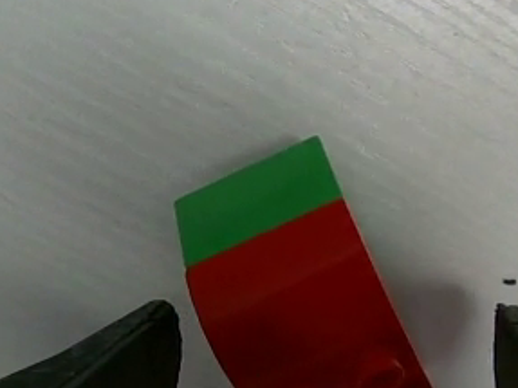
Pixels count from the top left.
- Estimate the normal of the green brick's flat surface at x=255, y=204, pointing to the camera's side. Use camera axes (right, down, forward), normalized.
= [-0.39, -0.76, -0.53]
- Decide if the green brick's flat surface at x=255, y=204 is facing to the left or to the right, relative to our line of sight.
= left
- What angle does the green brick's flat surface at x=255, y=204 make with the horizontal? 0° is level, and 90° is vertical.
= 68°
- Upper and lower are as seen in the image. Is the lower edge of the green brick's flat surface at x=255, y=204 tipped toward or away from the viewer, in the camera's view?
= toward
